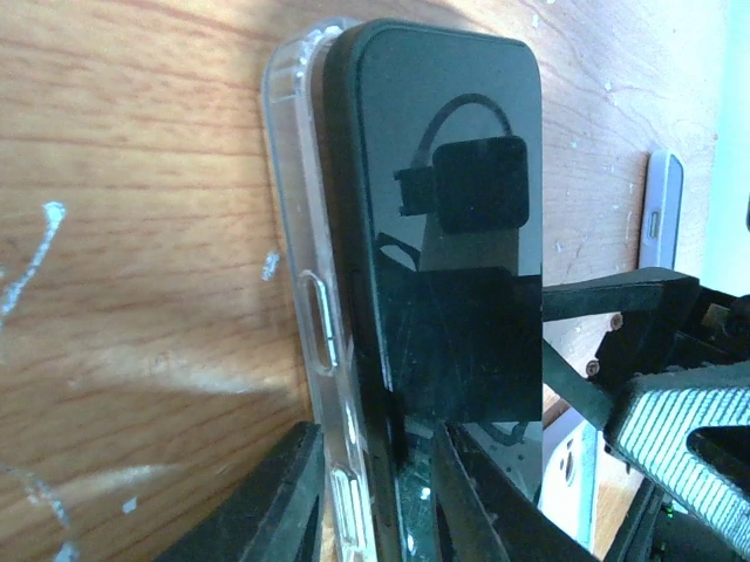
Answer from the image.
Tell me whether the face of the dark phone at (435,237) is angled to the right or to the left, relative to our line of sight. Right.
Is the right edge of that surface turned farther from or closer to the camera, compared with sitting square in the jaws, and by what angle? Farther by 42°.
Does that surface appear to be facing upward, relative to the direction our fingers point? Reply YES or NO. YES
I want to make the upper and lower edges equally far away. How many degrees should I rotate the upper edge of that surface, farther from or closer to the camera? Turn it farther from the camera by 4°.
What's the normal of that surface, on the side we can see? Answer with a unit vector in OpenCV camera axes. (0.66, 0.11, -0.74)
